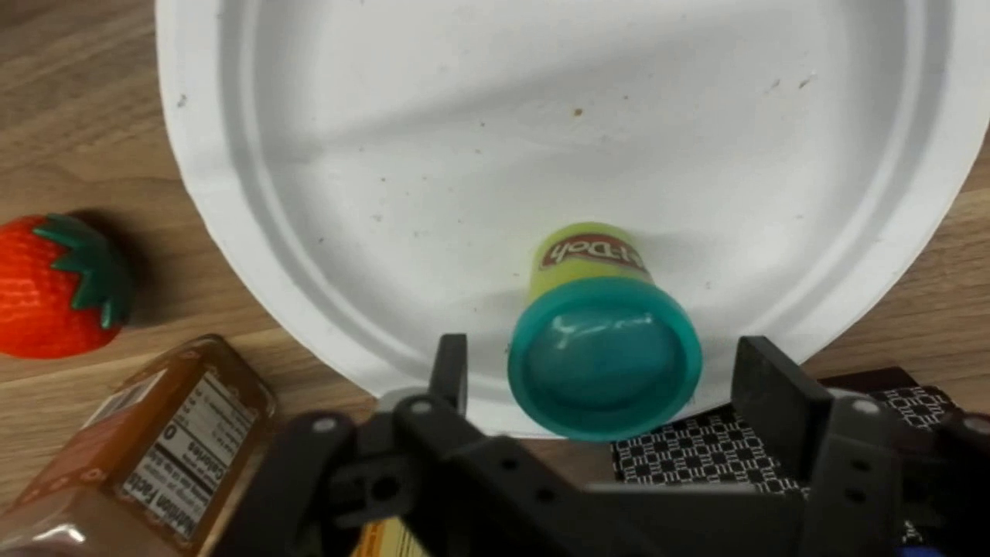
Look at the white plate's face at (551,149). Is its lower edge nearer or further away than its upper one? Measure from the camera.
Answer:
further away
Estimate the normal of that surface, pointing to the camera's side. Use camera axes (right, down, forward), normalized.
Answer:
x=-0.03, y=0.48, z=-0.87
